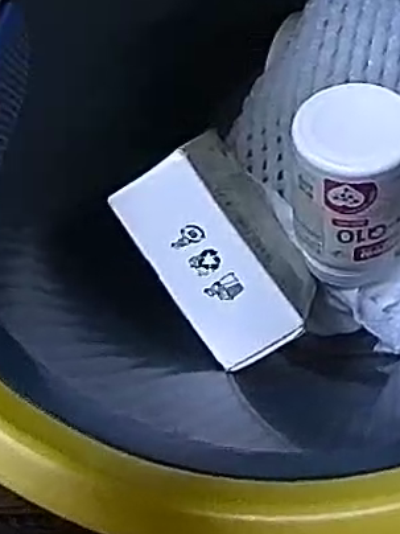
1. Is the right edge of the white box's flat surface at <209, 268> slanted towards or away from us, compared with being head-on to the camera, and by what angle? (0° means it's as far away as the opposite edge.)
Towards by 4°.
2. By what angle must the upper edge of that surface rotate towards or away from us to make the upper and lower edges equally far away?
Turn it away from us by 8°.
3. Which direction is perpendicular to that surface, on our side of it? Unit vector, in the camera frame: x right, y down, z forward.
x=-0.09, y=0.14, z=-0.99
